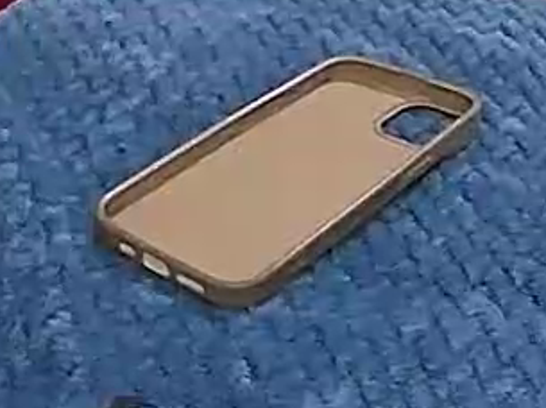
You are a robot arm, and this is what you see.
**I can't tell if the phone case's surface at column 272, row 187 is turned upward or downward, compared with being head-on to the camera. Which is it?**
up

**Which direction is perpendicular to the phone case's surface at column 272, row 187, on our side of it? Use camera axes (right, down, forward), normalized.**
[-0.04, -0.83, -0.55]

